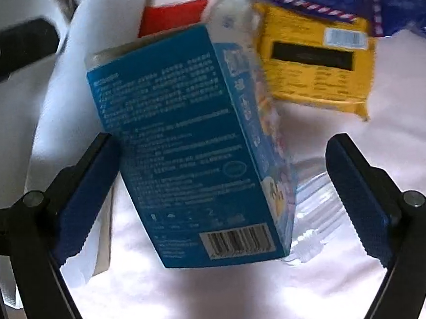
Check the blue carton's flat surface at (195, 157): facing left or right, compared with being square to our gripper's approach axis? Left
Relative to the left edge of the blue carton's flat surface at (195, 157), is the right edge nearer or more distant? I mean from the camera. Nearer
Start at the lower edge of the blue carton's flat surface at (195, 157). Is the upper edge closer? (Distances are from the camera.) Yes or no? Yes
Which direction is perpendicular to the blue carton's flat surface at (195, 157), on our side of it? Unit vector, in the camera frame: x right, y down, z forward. [-0.30, 0.37, -0.88]
